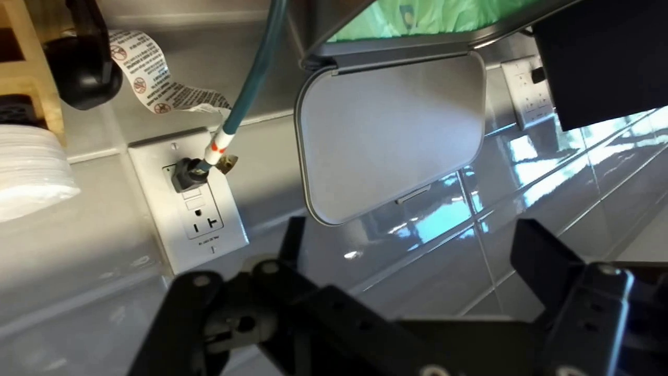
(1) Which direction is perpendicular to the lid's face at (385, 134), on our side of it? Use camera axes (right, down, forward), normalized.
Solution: x=0.66, y=0.16, z=-0.74
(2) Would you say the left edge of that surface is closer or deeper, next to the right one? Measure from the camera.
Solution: Closer
